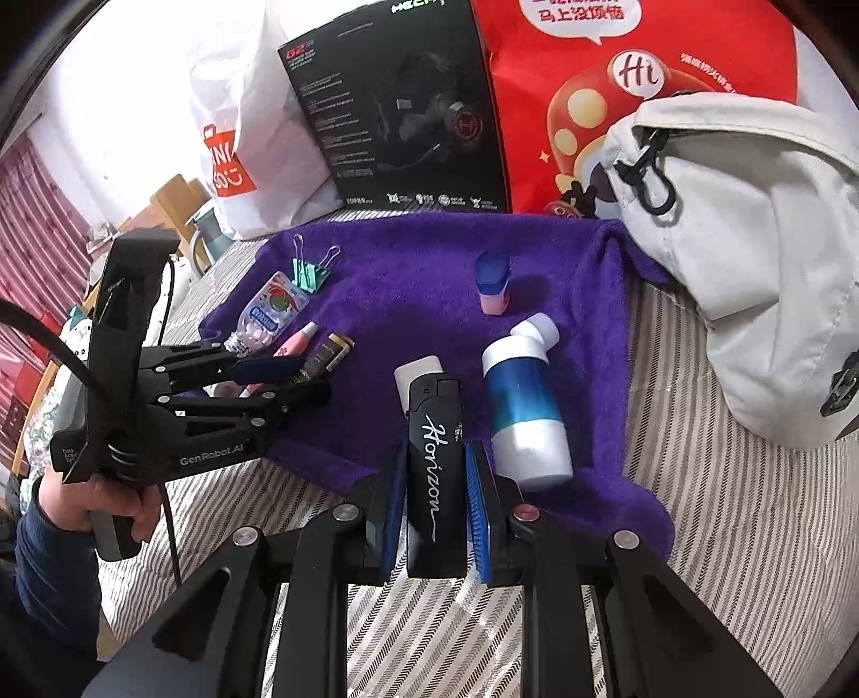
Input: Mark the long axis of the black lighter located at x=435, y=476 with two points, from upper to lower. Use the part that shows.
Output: x=431, y=373 and x=439, y=578
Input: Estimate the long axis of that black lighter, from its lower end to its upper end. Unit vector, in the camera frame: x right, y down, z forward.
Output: x=-0.02, y=-0.84, z=0.55
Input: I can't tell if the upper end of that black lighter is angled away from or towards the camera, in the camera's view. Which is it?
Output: Away.
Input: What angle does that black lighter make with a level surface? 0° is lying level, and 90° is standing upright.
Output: 4 degrees.
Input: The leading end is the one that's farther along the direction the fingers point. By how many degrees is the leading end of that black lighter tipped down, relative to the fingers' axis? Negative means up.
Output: -45
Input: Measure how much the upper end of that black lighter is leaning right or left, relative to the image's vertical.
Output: 2 degrees left.
